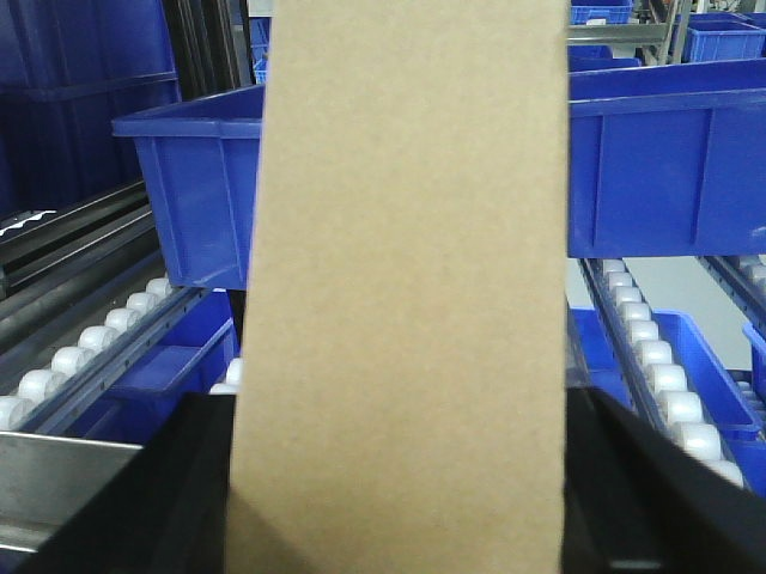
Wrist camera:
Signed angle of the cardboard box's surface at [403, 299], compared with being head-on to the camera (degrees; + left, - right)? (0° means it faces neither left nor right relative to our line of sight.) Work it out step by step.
Normal (right, down, forward): [-0.08, -0.04, -1.00]
Result: 3

